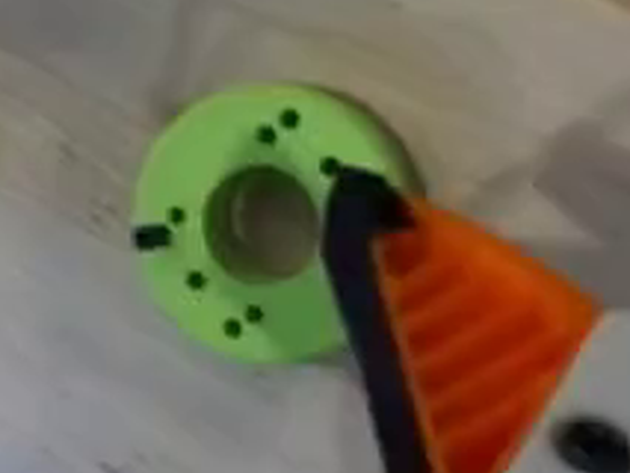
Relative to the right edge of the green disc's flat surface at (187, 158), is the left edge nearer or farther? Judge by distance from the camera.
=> farther
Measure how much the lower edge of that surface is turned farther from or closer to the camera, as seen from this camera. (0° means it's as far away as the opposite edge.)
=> farther by 3 degrees
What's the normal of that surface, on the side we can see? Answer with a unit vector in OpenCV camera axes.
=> x=-0.29, y=0.11, z=-0.95
